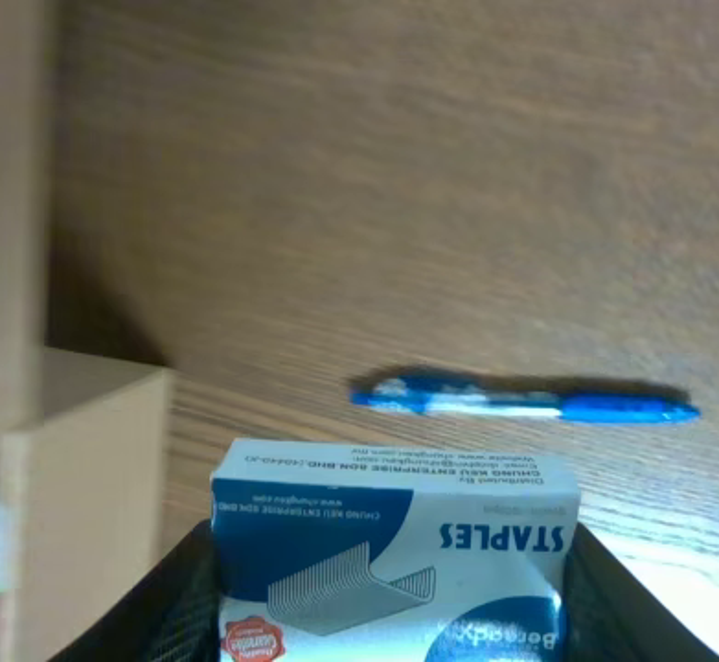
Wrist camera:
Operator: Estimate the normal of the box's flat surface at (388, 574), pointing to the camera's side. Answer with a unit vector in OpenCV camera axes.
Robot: (-0.07, 0.12, -0.99)
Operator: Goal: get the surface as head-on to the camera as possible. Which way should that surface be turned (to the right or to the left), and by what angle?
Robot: turn it 1 degree to the right
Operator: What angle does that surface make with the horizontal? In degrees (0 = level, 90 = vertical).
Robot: 4 degrees
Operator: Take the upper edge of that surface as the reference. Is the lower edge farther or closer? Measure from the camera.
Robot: farther
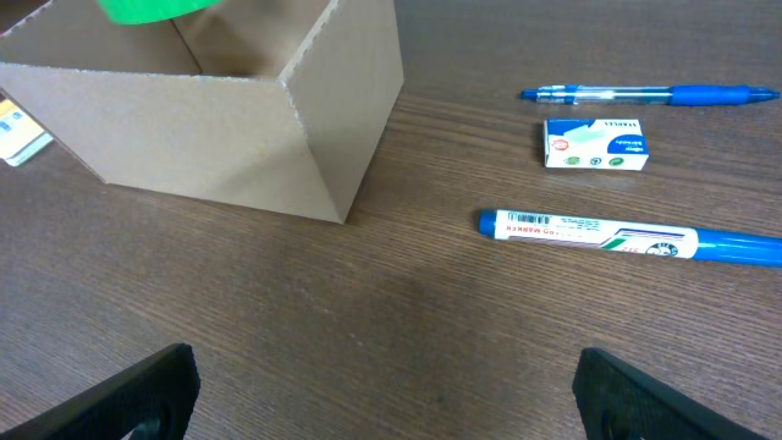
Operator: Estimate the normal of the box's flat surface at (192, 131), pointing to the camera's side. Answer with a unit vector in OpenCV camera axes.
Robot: (-0.28, 0.83, -0.48)
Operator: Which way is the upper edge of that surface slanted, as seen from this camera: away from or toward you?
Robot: toward me
